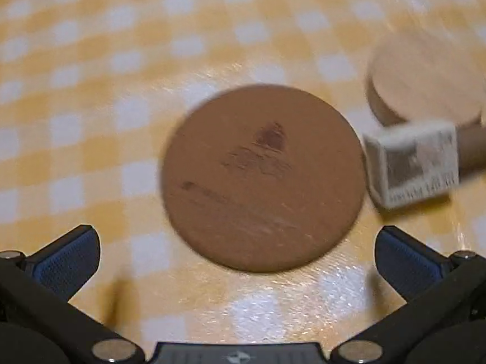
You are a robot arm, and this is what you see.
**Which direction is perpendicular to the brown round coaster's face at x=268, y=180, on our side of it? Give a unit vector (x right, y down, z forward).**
[-0.06, -0.43, -0.90]

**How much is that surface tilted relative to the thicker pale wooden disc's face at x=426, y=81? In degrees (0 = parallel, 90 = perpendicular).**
2°

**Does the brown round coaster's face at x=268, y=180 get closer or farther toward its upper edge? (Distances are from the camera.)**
Farther

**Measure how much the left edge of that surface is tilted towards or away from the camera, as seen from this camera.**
0°

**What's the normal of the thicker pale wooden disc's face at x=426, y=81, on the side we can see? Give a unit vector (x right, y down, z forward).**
[-0.10, -0.42, -0.90]

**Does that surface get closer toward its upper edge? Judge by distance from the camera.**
No

